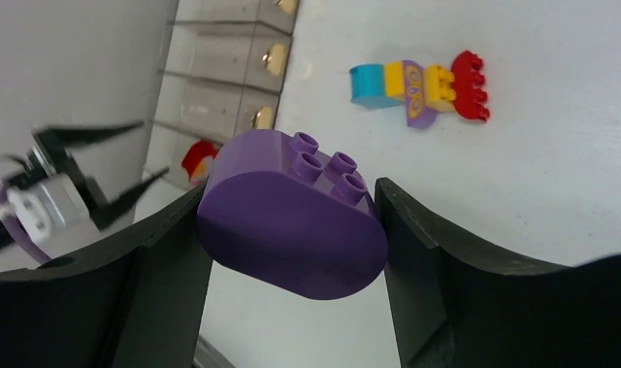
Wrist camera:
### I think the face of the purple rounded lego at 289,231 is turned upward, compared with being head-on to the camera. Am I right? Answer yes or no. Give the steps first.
Normal (right, down, forward): (0.05, 0.46, -0.88)
Result: No

